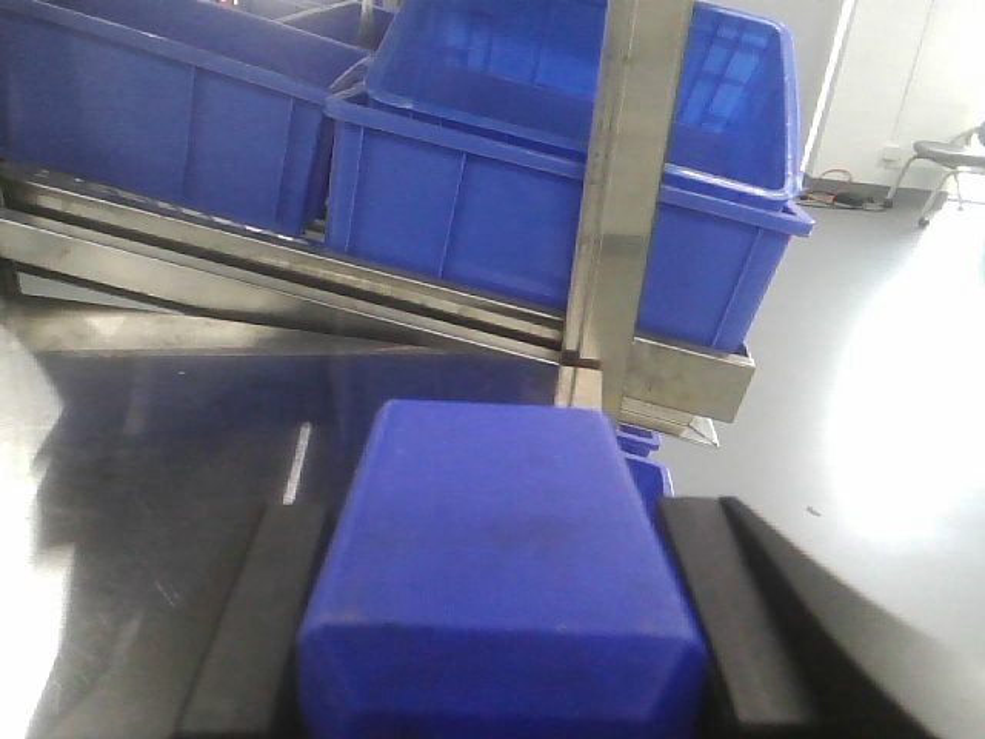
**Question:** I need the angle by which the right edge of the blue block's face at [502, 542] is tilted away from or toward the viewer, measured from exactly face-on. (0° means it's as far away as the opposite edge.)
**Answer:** away by 1 deg

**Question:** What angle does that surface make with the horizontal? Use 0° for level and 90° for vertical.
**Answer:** 5 deg

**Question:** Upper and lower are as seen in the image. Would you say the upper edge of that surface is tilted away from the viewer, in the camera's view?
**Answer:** yes

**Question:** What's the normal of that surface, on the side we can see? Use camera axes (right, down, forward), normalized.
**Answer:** [0.01, -0.91, -0.42]

